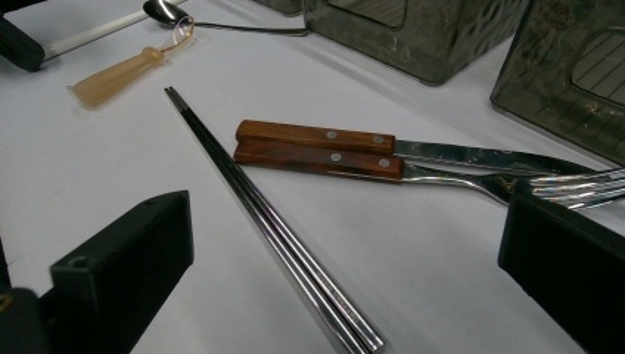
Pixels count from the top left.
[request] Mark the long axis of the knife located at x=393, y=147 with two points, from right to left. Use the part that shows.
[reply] x=592, y=172 and x=236, y=127
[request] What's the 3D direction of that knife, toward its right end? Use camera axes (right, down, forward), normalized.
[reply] x=0.98, y=0.14, z=-0.16
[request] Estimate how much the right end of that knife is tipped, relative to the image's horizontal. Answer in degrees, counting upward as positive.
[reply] -7
